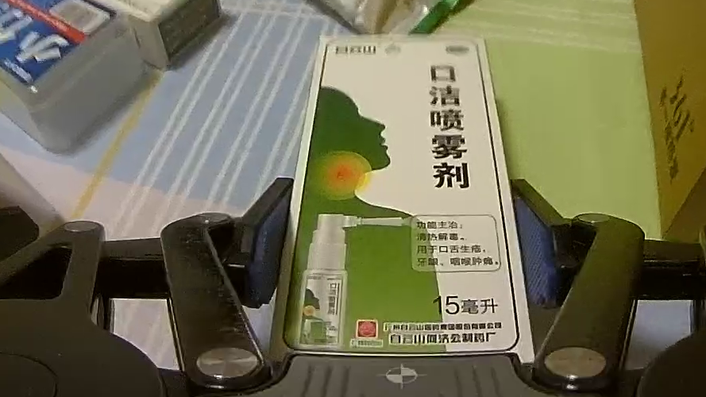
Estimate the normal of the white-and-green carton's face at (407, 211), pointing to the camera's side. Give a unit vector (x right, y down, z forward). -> [-0.07, -0.62, -0.78]
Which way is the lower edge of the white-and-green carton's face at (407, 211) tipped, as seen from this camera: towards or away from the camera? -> Towards
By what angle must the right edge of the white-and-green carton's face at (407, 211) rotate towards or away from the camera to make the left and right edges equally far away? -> 0°
